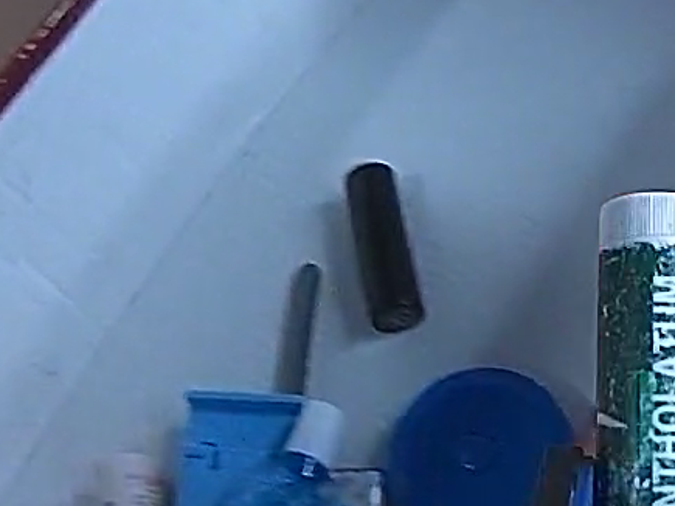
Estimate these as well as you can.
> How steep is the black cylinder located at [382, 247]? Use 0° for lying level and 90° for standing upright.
4°.
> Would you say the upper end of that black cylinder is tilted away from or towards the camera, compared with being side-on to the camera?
Away.
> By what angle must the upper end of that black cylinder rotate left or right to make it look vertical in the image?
Turn it right by 11°.
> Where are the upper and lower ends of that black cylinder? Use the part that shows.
[366, 163] and [399, 331]
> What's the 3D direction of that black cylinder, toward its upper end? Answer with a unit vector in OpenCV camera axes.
[-0.15, -0.86, 0.49]
